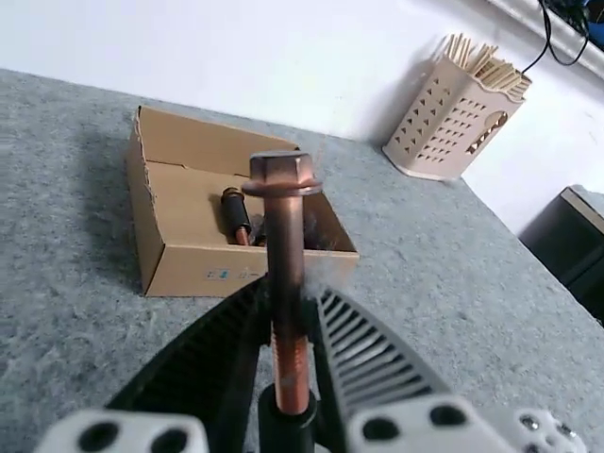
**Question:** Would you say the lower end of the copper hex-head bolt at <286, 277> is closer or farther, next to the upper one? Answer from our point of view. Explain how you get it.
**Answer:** Ends: lower <295, 414>; upper <278, 151>
Axis, upper to lower (right, down, forward): (0.05, 0.97, 0.23)
Result: farther

